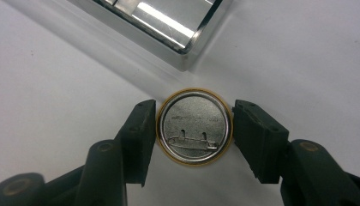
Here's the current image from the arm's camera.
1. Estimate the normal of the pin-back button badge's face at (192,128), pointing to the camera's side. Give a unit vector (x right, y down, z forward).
(-0.02, -0.09, -1.00)
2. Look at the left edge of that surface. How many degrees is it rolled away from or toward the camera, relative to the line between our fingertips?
Away by 2°.
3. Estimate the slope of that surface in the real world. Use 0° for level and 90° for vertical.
2°.
